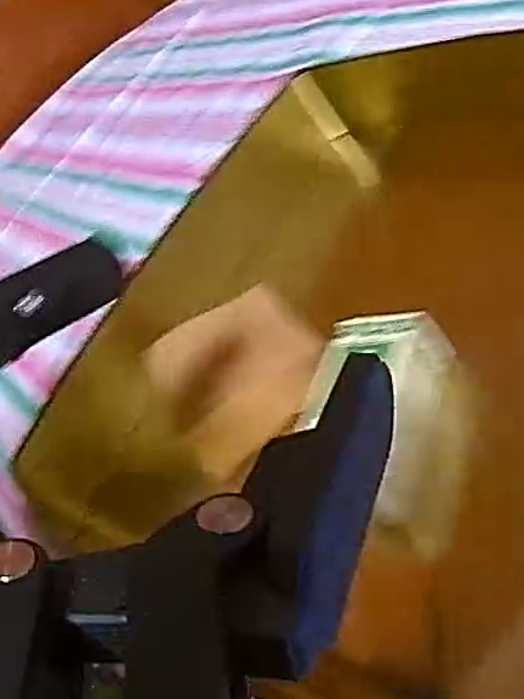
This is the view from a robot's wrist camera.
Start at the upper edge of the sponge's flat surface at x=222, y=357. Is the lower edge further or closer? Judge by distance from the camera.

closer

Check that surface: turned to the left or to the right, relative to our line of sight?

to the left

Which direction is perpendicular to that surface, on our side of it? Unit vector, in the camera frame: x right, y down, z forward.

x=-0.42, y=-0.59, z=-0.69

